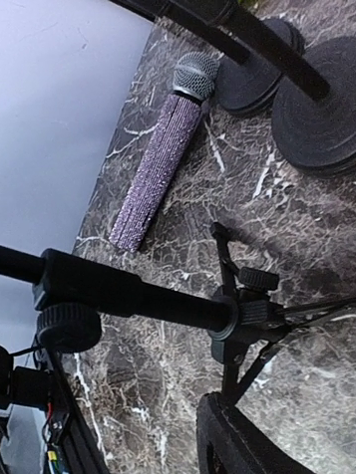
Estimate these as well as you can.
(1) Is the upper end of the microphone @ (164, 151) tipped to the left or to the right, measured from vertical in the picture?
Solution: Right
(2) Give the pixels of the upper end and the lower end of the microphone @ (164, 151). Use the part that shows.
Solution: (204, 53) and (122, 248)
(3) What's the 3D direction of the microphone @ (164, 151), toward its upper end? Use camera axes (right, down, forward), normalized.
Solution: x=0.43, y=-0.87, z=-0.24
